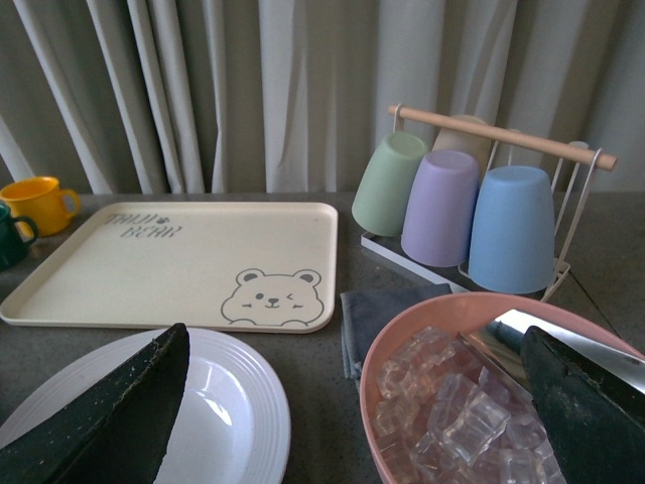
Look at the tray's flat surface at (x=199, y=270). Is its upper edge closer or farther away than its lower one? farther away
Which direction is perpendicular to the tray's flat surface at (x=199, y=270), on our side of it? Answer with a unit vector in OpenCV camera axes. [-0.03, -0.84, -0.54]
